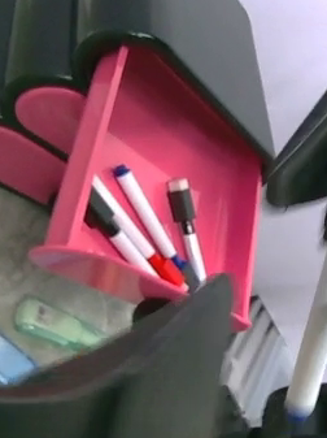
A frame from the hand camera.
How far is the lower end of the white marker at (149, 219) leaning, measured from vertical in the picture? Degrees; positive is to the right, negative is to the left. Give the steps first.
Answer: Ends: lower (180, 270); upper (118, 166)
Result: 31
